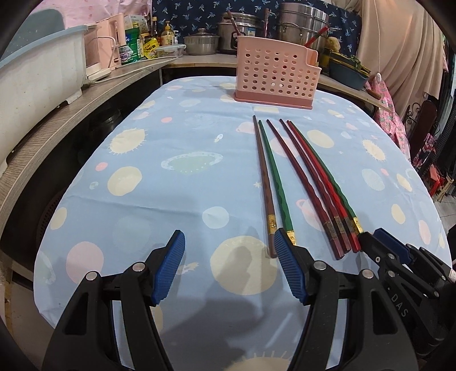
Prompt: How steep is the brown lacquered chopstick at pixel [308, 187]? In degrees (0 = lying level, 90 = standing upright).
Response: 0°.

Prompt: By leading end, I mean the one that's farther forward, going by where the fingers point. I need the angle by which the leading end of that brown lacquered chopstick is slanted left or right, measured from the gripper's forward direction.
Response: 10° left.

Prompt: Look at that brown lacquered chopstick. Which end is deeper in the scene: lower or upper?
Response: Upper.

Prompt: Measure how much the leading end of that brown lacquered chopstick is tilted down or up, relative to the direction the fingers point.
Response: 34° up.

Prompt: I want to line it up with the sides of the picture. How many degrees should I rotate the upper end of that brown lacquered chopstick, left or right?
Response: Turn it 28° right.

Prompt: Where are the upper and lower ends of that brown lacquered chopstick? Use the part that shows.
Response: [267, 120] and [340, 258]

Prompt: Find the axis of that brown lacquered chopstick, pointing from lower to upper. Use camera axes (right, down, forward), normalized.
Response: (-0.15, -0.75, 0.65)

